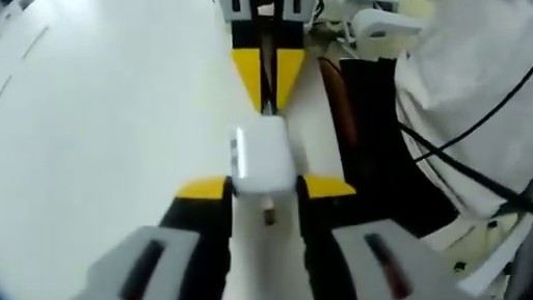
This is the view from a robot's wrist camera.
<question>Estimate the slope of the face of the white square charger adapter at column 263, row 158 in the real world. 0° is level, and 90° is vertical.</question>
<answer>1°.</answer>
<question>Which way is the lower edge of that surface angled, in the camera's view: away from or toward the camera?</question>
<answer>Toward.</answer>
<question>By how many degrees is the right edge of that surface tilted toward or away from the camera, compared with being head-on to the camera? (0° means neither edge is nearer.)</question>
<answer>1° toward.</answer>
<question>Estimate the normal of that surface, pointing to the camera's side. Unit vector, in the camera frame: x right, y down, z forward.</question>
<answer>[0.00, -0.41, -0.91]</answer>
